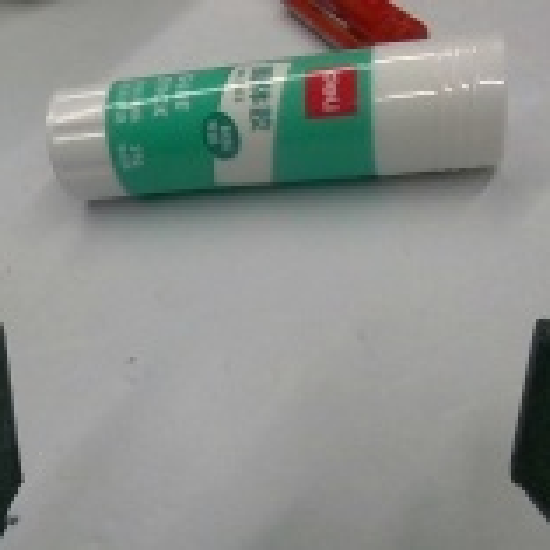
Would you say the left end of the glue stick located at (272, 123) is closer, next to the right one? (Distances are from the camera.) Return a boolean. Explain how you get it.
Ends: left (51, 154); right (506, 92)
Axis, right to left (right, down, forward): x=-0.98, y=0.08, z=0.16
Result: false

